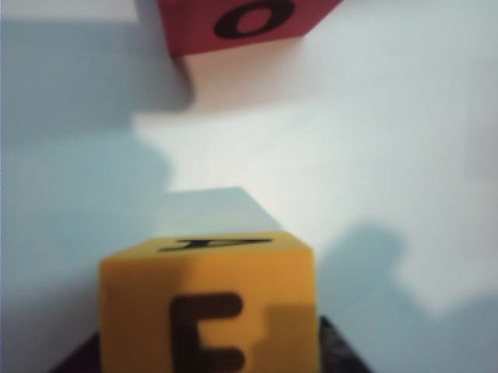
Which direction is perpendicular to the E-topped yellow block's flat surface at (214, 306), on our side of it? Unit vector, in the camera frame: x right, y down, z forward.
x=0.02, y=0.00, z=-1.00
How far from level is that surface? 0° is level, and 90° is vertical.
11 degrees
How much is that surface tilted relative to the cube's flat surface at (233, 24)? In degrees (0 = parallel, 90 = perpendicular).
82 degrees
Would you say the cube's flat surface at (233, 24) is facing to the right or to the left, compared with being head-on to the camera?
to the right
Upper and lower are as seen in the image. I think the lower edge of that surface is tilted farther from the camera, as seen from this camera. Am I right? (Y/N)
Y
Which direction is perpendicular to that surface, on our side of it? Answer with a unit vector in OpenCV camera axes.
x=0.20, y=0.97, z=0.15
